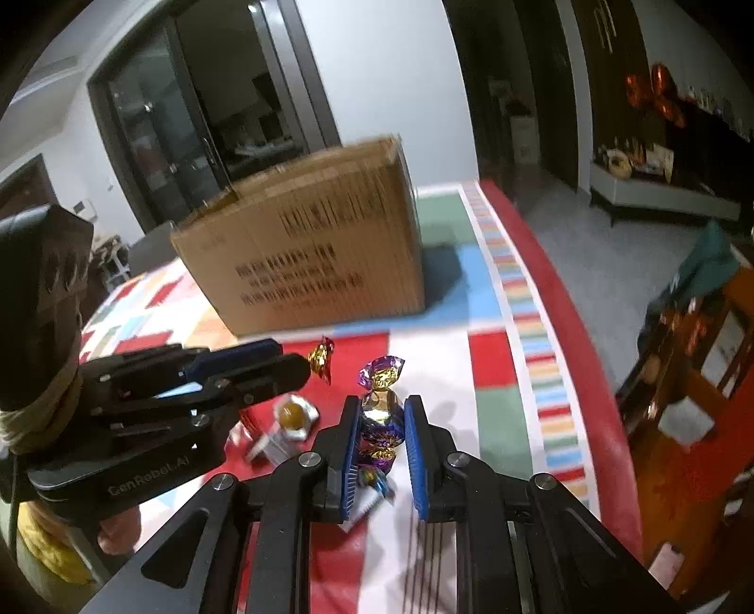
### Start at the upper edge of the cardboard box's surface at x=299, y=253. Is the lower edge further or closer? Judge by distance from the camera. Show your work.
Normal (right, down, forward): [-0.09, 0.68, -0.73]
Result: further

